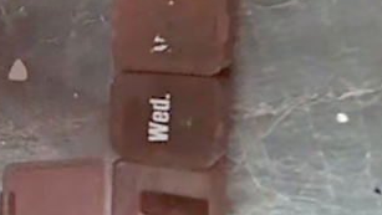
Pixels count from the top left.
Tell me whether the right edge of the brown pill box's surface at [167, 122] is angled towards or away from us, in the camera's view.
Towards.

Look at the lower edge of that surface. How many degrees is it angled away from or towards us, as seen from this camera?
Away by 8°.

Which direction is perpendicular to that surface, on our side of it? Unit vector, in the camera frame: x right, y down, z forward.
[-0.34, 0.11, -0.94]

